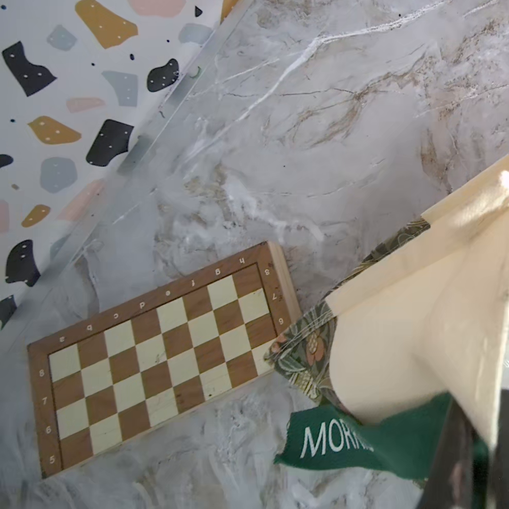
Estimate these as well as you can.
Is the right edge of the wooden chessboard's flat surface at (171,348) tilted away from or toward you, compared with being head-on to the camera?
toward
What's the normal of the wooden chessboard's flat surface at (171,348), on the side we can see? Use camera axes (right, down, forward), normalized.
x=-0.50, y=-0.20, z=-0.84
